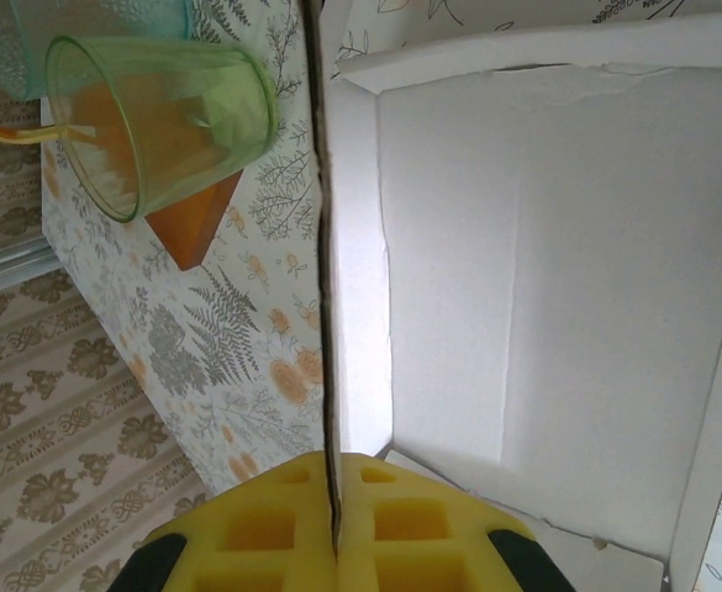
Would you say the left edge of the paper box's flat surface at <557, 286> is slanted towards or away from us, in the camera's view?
away from us

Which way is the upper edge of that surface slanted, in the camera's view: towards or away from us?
towards us

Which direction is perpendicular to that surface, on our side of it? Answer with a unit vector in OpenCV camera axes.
[-0.58, 0.38, -0.73]

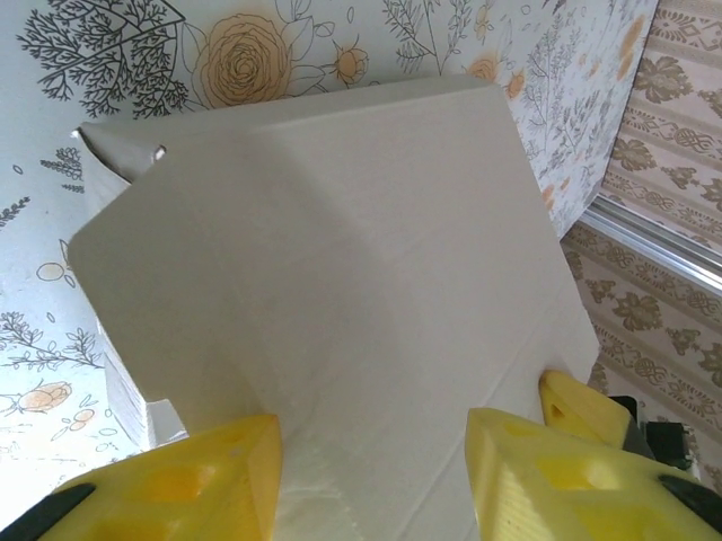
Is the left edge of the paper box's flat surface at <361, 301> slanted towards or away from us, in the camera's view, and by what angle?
44° towards us

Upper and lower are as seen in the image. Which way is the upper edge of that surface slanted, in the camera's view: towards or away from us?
away from us

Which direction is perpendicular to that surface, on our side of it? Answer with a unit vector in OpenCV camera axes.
[0.68, -0.18, -0.71]

